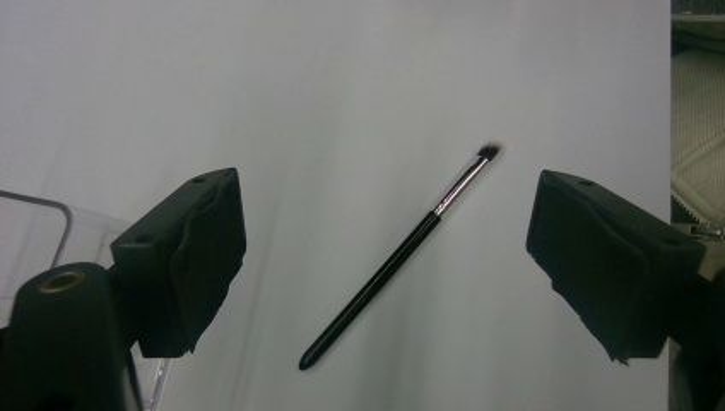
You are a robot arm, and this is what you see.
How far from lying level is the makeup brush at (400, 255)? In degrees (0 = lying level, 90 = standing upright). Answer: 0°.
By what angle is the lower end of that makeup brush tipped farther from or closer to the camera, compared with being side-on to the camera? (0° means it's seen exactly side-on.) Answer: 6° closer to the camera.
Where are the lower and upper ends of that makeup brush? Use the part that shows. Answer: (300, 369) and (496, 144)
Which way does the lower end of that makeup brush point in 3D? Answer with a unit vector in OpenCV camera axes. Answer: (-0.67, 0.73, -0.12)
